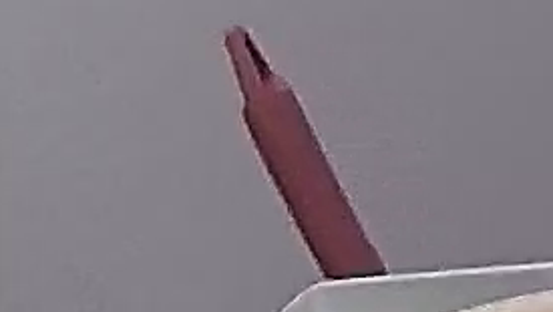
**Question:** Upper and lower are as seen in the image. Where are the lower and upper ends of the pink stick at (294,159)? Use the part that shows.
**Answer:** (362,290) and (231,27)

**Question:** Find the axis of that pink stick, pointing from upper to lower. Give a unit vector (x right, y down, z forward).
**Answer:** (0.50, 0.83, 0.23)

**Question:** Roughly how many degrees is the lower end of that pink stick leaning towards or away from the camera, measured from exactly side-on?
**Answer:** 14° away from the camera

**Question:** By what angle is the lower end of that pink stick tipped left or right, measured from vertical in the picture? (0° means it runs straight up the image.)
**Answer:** 26° right

